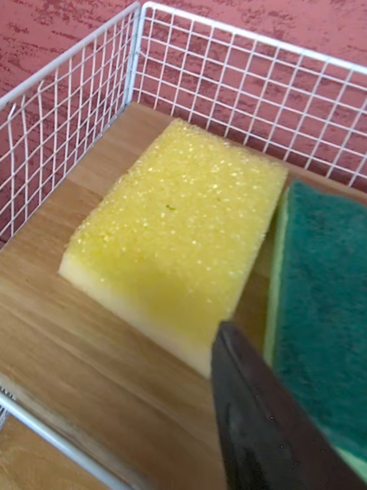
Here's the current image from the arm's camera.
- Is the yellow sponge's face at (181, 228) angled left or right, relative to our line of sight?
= right
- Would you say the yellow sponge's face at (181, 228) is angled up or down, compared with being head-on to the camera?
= up
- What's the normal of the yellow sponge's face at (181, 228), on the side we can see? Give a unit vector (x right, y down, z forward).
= (0.25, -0.65, -0.72)
